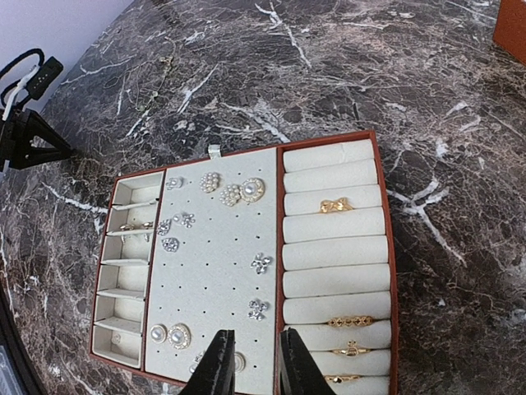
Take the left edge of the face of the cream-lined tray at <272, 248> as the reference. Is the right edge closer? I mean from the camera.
Yes
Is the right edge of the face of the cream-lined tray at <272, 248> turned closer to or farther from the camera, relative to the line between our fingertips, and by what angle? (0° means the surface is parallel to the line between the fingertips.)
19 deg closer to the camera
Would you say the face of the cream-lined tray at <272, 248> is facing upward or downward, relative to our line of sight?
Upward
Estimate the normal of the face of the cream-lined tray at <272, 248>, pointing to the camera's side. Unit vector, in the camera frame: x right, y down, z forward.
(-0.32, -0.39, -0.87)
